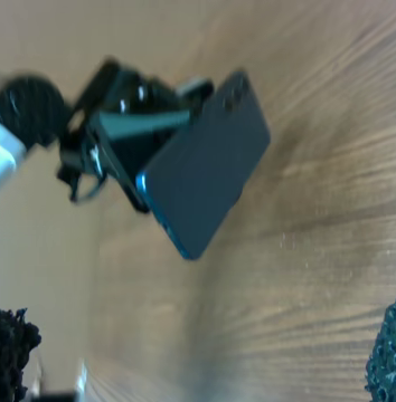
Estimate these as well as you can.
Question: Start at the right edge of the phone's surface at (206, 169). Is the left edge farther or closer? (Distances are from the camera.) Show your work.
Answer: Normal (right, down, forward): x=0.76, y=-0.04, z=-0.65
Result: Closer

